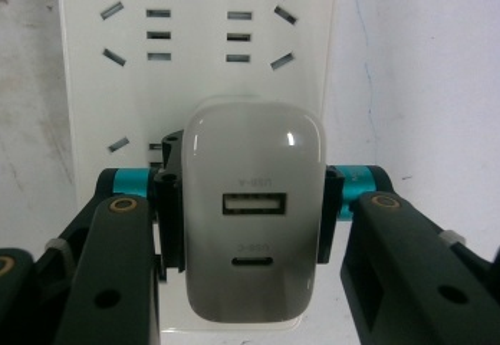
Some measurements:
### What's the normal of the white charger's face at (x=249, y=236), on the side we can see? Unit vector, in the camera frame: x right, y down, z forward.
[0.11, 0.23, -0.97]

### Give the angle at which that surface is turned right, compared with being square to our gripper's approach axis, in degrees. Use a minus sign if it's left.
-1

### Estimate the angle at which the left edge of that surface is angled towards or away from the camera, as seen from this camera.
towards by 6°

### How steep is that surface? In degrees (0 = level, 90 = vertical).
2°

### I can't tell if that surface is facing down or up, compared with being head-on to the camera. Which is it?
down

